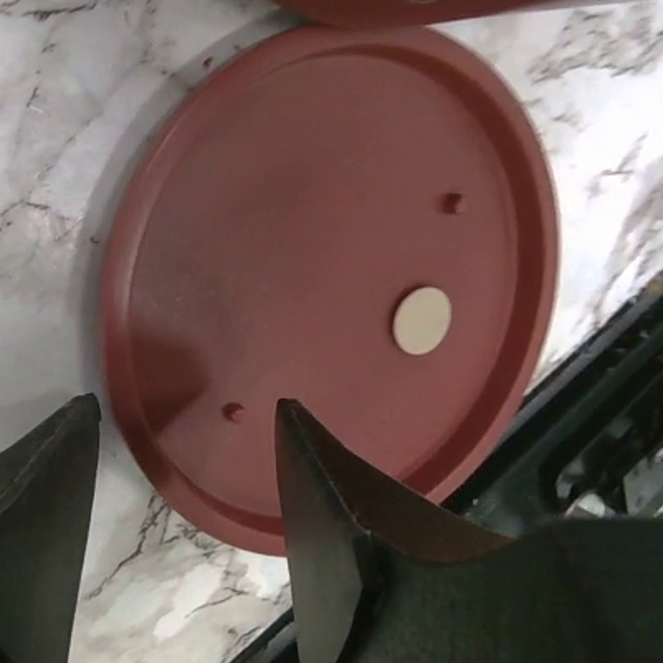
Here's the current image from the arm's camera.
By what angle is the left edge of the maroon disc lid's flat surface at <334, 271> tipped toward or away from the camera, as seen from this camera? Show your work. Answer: Normal (right, down, forward): (0.58, 0.26, -0.77)
Result: Toward by 37°.
